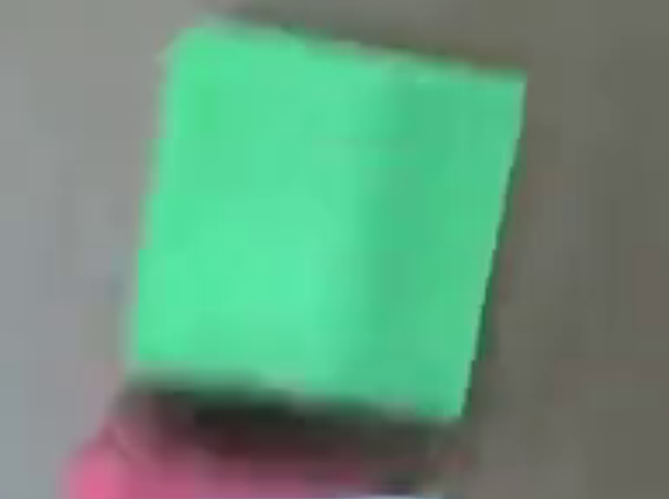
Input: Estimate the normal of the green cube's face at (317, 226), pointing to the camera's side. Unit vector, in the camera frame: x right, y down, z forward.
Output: (0.07, 0.06, -1.00)
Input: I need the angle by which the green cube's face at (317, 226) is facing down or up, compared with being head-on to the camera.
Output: Down by 2 degrees
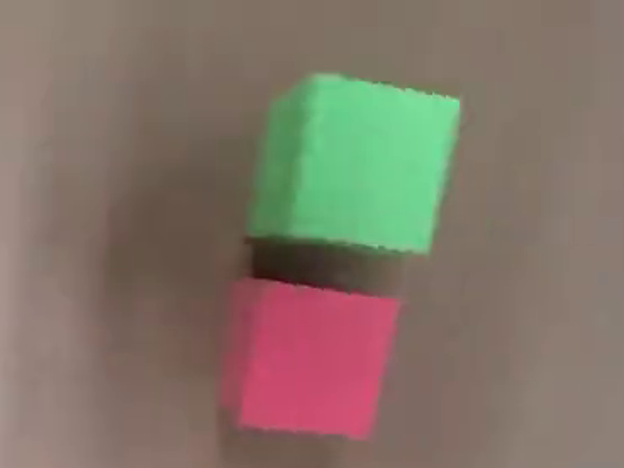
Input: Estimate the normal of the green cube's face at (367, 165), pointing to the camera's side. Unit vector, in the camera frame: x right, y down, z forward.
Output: (0.33, -0.03, -0.94)
